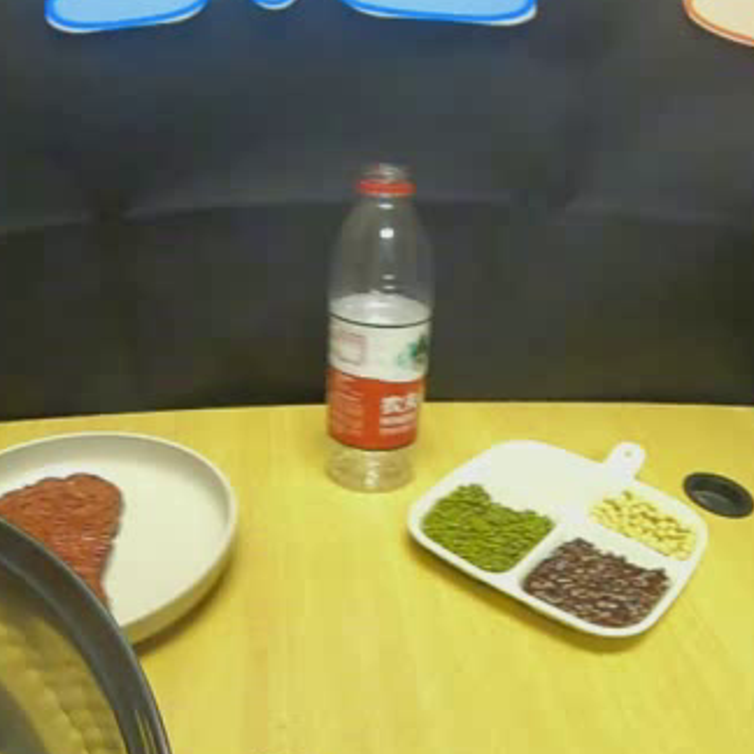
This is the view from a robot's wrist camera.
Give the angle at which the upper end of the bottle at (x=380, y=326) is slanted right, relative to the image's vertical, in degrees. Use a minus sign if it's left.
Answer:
3
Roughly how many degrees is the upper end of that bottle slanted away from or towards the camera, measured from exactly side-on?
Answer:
10° towards
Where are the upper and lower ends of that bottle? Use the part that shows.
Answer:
(x=384, y=164) and (x=370, y=490)
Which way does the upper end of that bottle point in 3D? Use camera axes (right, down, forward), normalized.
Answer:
[0.06, -0.97, -0.23]
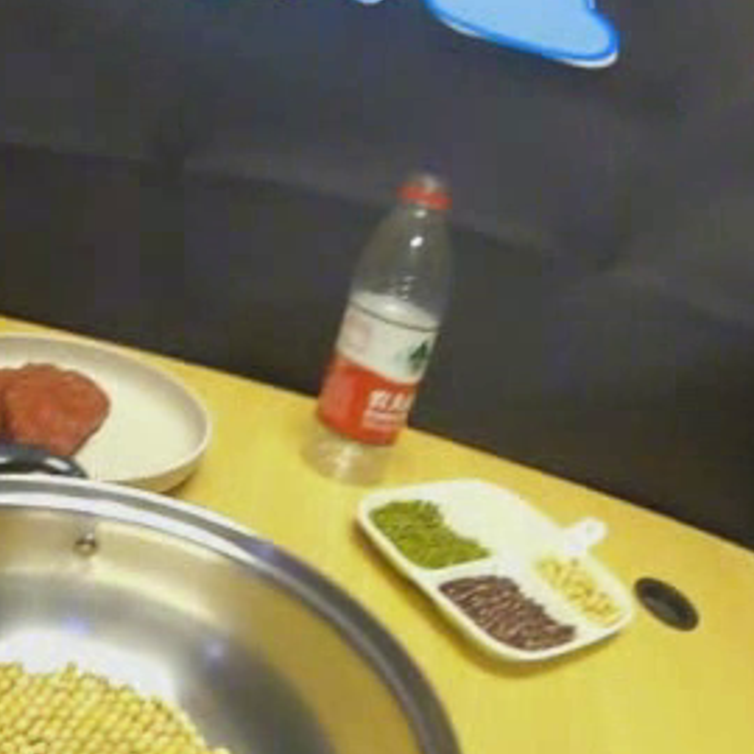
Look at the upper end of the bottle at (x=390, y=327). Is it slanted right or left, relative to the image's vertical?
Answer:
right
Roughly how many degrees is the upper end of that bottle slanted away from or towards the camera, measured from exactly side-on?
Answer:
5° towards
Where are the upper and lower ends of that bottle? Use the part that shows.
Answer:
(x=428, y=174) and (x=337, y=478)
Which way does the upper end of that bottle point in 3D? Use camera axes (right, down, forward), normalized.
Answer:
[0.31, -0.94, -0.15]
